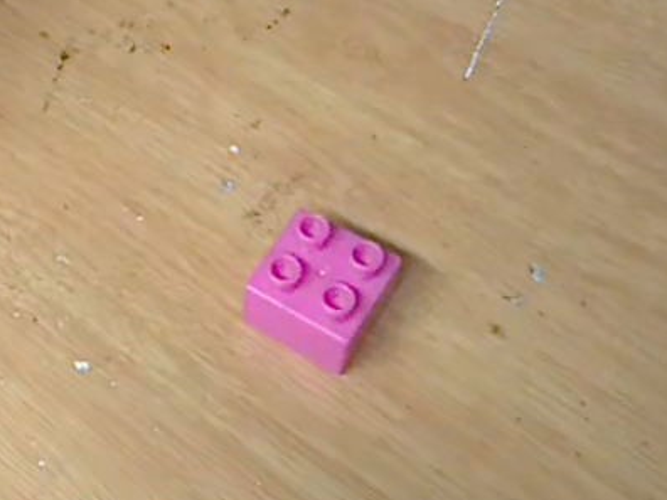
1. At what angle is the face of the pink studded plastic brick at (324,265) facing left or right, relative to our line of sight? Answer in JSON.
{"direction": "right", "degrees": 5}
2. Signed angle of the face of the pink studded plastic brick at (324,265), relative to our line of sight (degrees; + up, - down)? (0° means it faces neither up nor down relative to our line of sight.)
29
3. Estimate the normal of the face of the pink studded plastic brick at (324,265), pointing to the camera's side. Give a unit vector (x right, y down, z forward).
x=0.08, y=-0.49, z=-0.87
